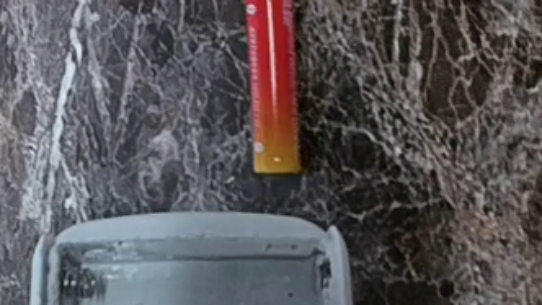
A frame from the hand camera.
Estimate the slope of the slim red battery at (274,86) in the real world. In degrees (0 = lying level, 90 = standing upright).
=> 1°.
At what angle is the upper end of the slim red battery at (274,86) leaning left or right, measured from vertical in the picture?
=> 2° left.
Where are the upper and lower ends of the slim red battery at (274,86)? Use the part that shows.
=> (270,0) and (277,173)
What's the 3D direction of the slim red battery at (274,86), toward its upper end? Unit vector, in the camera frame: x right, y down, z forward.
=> (-0.01, -1.00, 0.01)
